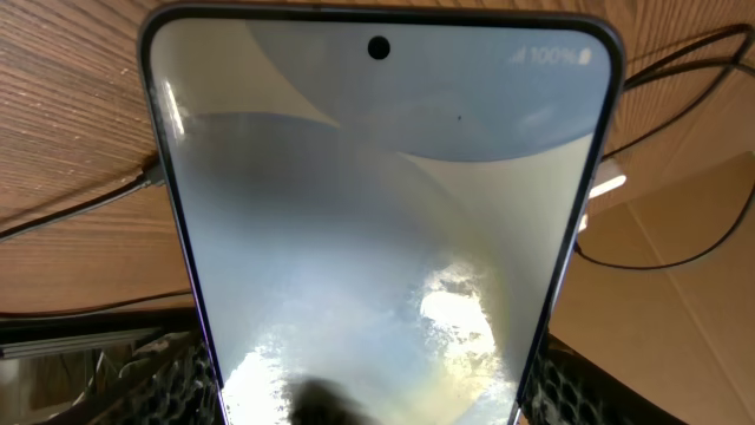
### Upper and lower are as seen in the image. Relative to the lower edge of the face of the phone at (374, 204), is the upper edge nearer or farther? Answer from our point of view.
nearer

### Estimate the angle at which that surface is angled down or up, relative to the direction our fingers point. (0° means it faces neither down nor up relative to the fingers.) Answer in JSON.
{"direction": "down", "degrees": 2}

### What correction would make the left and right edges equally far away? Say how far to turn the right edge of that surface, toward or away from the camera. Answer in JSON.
{"turn": "away", "degrees": 2}

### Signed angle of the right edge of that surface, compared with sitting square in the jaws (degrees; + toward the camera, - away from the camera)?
1

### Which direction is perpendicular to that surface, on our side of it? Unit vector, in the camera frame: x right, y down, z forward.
[-0.03, 0.47, -0.88]

